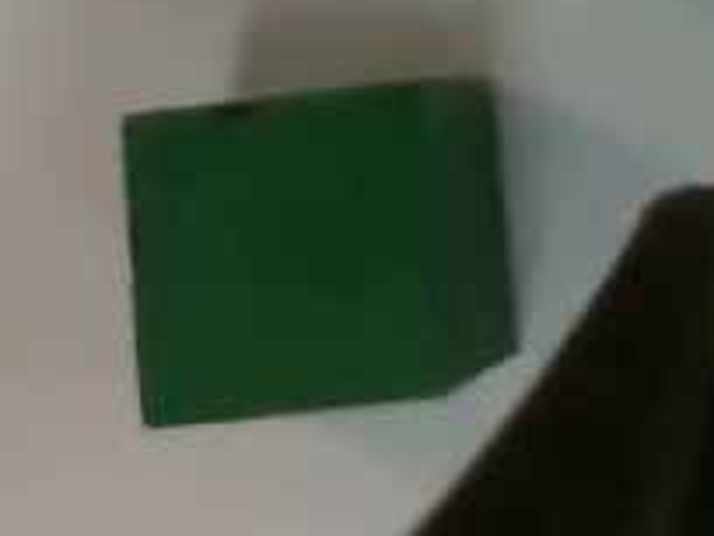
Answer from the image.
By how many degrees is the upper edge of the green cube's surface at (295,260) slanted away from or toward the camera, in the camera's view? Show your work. Normal (right, down, forward): x=-0.28, y=0.07, z=-0.96
Result: 4 deg toward
